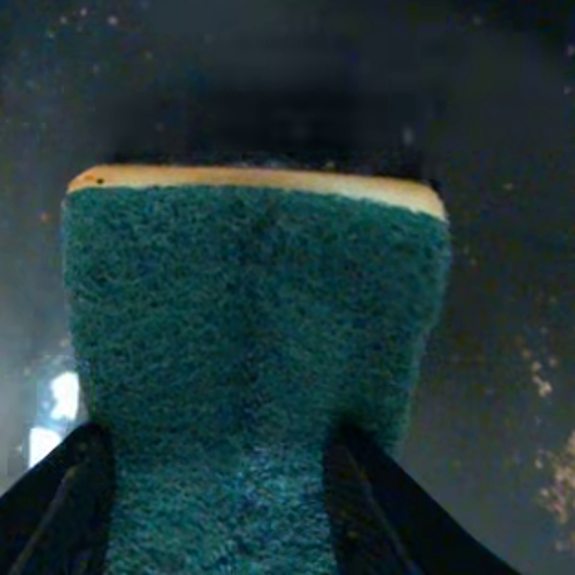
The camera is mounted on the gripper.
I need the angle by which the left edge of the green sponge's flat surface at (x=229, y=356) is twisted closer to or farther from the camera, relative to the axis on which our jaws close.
farther from the camera by 1°

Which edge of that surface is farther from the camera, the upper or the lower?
the lower edge

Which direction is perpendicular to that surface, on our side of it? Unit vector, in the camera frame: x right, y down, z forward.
[0.09, 0.29, -0.95]

